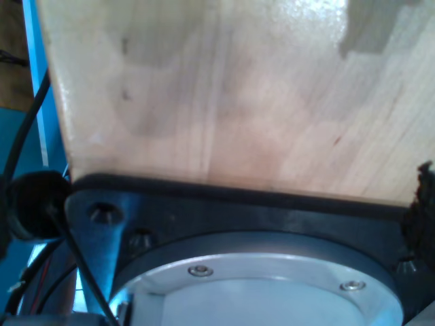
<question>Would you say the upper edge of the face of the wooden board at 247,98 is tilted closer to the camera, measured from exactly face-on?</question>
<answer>Yep.</answer>
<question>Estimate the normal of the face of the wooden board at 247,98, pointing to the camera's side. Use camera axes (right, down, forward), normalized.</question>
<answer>[-0.02, 0.71, -0.70]</answer>
